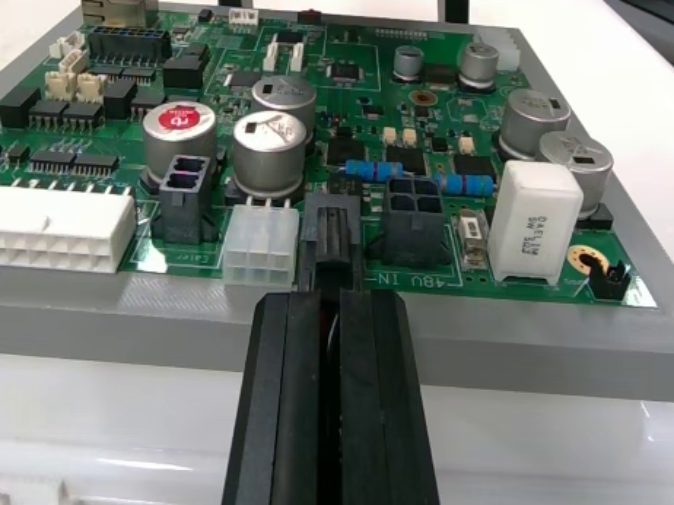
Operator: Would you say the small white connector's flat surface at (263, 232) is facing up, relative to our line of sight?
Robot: yes
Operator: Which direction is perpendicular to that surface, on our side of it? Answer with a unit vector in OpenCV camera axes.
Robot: (0.05, -0.67, -0.74)
